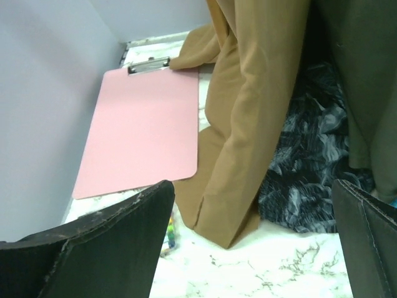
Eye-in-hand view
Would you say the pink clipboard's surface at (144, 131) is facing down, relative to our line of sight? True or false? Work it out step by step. Normal (right, down, forward): x=-0.34, y=-0.52, z=-0.78
Result: False
